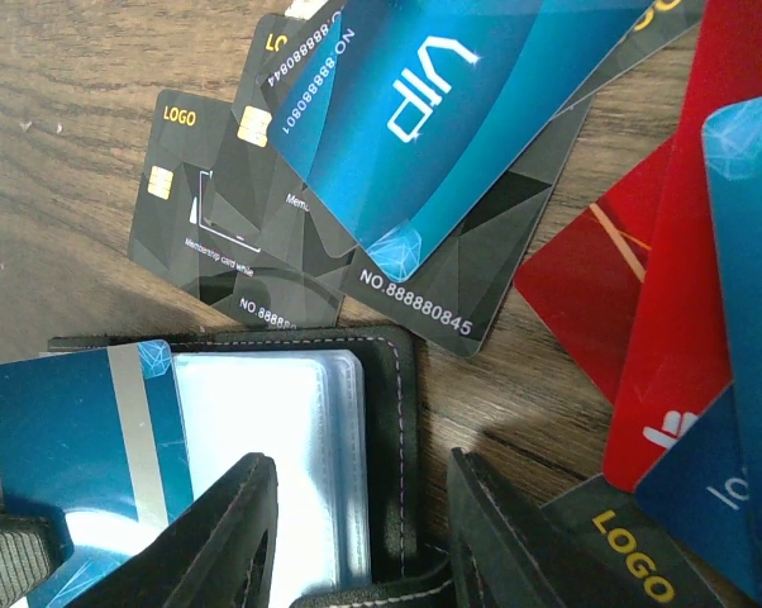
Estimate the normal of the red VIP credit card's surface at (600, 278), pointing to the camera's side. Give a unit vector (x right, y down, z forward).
(-0.53, 0.03, -0.85)

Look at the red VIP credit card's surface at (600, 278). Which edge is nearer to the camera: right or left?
Right

